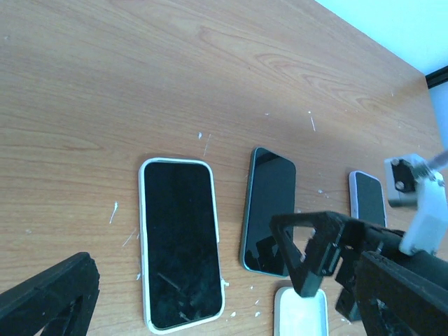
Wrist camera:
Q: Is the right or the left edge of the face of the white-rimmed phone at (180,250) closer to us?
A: Left.
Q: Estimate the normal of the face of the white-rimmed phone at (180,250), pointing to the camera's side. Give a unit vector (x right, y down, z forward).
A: x=0.53, y=-0.26, z=-0.81
